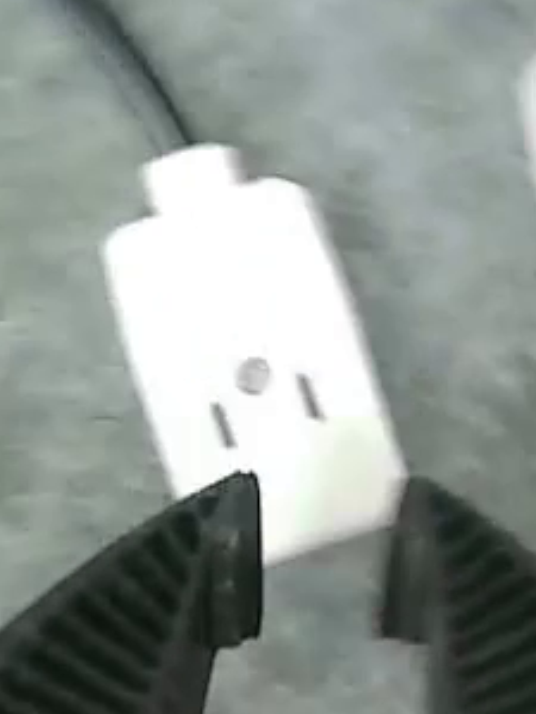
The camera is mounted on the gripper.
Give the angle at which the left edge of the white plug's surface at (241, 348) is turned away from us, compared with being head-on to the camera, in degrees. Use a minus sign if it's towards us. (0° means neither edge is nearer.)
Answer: 3
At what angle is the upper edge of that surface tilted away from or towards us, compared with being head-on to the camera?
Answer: Towards by 1°
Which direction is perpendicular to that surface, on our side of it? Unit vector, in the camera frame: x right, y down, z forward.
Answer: [-0.02, 0.03, -1.00]
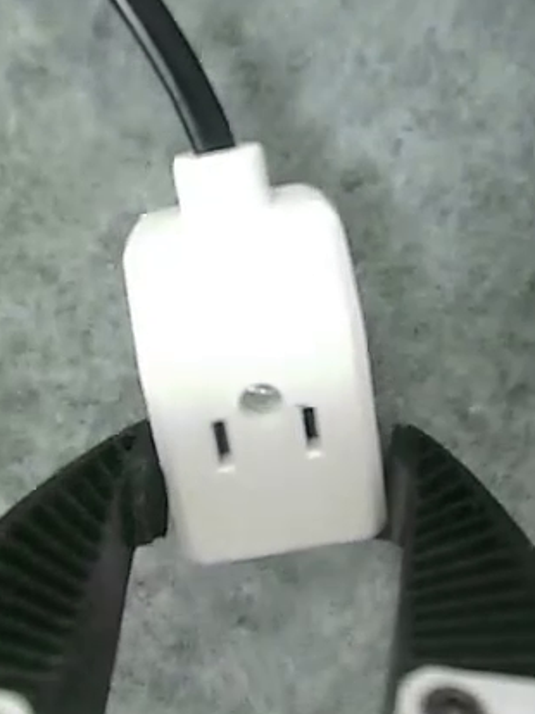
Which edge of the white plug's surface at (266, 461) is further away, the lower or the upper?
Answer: Lower
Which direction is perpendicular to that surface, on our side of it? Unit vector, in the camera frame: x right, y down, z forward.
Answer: [0.02, 0.39, -0.92]
